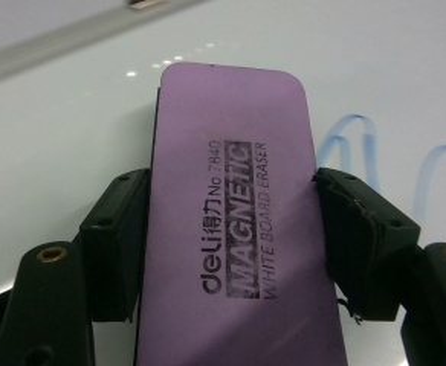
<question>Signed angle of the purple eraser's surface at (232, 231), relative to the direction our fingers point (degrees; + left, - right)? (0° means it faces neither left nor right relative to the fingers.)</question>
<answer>-7</answer>
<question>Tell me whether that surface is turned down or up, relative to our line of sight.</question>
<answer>up</answer>
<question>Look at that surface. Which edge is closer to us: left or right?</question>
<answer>the left edge</answer>
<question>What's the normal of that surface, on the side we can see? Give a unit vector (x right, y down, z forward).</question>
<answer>(0.15, -0.40, -0.91)</answer>
